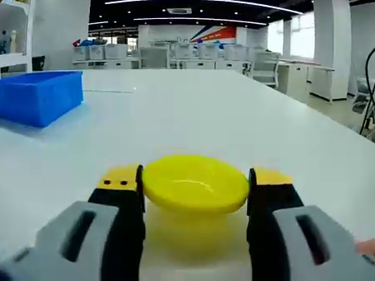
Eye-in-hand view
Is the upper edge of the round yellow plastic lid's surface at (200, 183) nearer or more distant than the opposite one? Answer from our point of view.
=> More distant
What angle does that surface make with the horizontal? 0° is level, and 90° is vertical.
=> 4 degrees
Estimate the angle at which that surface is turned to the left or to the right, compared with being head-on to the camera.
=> To the right by 7 degrees
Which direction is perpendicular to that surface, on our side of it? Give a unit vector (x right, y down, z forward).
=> (0.05, -0.89, -0.44)
